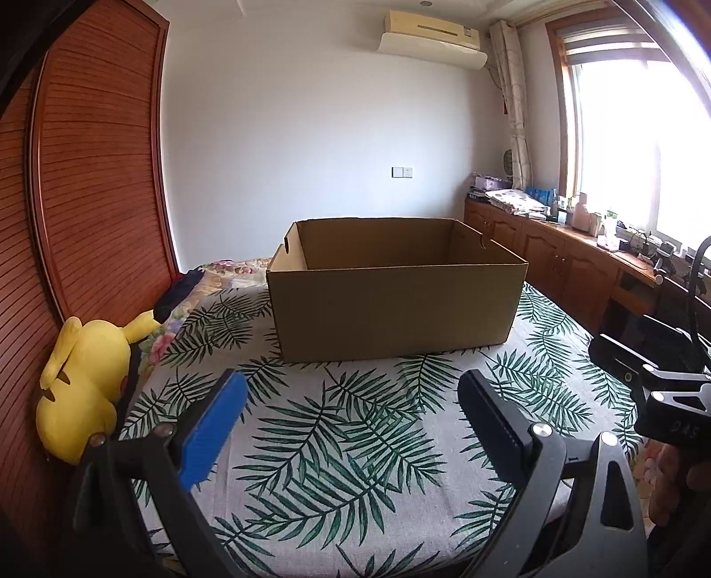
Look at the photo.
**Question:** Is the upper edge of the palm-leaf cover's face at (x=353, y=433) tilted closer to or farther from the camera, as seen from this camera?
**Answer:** farther

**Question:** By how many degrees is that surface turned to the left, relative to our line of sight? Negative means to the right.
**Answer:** 1

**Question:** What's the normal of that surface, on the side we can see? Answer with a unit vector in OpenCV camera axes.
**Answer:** x=-0.01, y=-0.90, z=-0.44

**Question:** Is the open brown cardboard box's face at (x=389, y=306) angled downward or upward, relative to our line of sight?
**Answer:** down

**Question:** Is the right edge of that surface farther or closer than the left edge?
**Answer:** farther

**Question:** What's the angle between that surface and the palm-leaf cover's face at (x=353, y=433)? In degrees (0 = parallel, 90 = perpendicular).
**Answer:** 87 degrees

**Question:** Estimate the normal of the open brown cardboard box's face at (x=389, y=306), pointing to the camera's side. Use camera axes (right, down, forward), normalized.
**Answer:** x=0.09, y=0.49, z=-0.87

